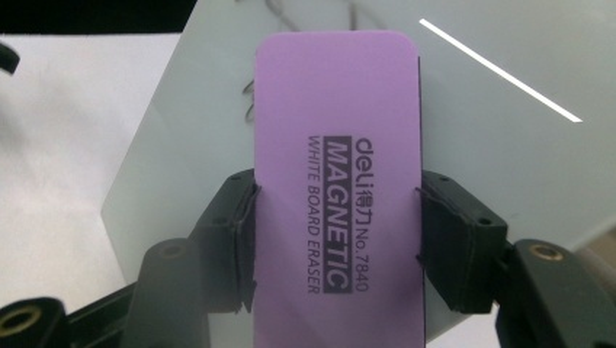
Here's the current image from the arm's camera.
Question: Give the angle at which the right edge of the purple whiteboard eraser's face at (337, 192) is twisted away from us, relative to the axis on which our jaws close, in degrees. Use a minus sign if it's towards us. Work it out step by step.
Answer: Normal (right, down, forward): [-0.09, -0.02, -1.00]
Line between the fingertips: [1.00, 0.01, 0.01]
Result: -5

